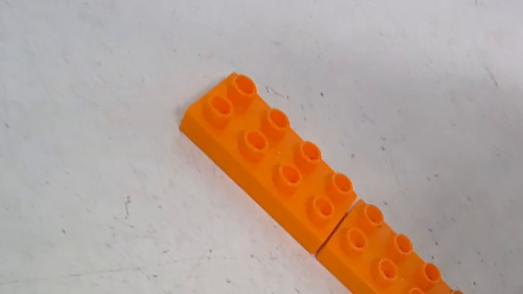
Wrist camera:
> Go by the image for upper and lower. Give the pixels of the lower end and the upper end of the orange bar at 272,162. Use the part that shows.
335,229 and 203,88
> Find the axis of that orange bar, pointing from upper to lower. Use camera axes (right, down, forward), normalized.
x=0.72, y=0.68, z=-0.15
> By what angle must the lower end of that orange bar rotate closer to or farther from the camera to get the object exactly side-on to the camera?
Turn it farther from the camera by 7°
